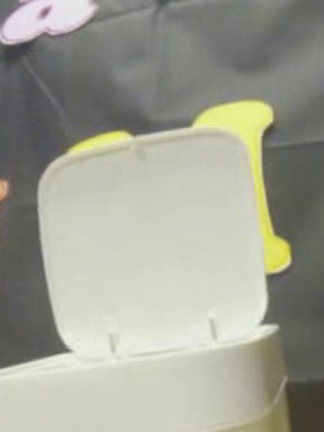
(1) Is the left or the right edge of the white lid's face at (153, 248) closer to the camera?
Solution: The right edge.
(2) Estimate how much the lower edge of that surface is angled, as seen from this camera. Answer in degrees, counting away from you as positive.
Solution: -2
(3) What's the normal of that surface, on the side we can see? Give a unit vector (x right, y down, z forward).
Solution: (-0.25, -0.09, -0.96)
